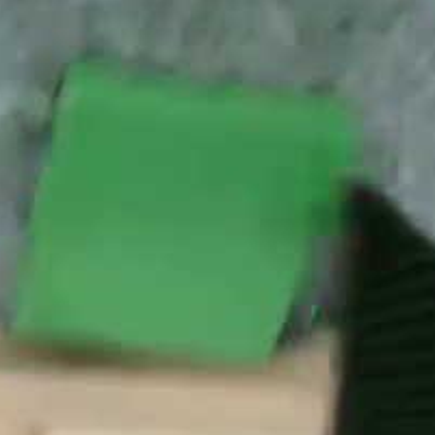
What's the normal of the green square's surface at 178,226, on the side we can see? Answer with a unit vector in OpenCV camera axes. [0.18, 0.48, -0.86]
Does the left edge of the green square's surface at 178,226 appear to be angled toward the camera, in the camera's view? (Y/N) Y
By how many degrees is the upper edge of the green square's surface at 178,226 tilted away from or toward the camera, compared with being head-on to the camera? toward the camera by 30°
